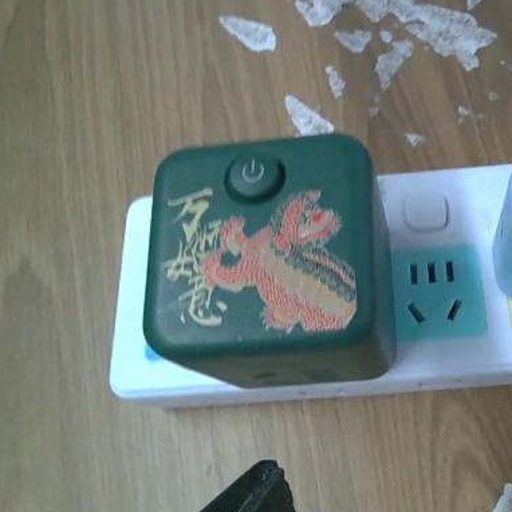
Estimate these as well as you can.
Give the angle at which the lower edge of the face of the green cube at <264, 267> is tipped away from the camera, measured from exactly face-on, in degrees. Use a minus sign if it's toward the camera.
-22

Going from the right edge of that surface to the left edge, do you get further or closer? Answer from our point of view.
further

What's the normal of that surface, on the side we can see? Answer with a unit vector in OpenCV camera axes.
x=-0.31, y=-0.38, z=-0.87

